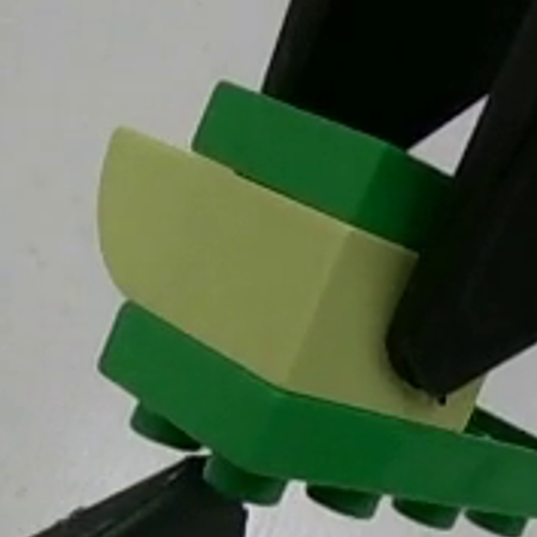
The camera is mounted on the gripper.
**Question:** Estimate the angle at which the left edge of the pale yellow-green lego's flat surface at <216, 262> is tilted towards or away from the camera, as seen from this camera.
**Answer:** 46 degrees away.

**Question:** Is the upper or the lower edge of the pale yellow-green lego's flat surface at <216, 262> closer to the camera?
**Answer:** Lower.

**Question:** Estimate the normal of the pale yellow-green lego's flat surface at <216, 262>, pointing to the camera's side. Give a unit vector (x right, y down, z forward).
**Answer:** (-0.68, -0.22, -0.70)

